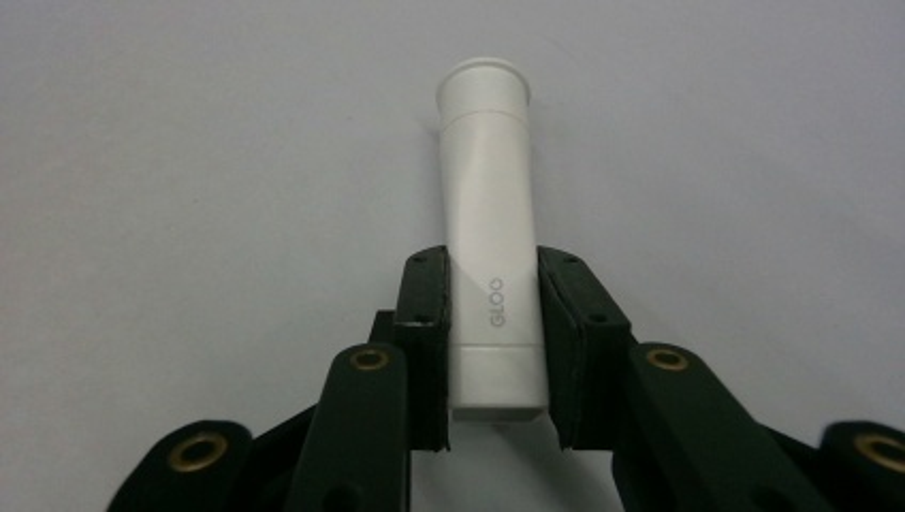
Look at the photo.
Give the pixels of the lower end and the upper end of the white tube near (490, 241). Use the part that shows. (504, 421) and (476, 59)
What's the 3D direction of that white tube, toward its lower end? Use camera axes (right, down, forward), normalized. x=0.03, y=0.90, z=-0.43
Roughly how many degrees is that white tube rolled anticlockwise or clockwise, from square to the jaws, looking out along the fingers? 3 deg anticlockwise
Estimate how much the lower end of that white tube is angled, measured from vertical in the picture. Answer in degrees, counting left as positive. -4
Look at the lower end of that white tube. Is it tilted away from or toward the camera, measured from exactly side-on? toward the camera
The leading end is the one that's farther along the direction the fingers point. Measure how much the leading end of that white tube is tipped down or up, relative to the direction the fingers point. 46 deg up
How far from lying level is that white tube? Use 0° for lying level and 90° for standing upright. 3 deg
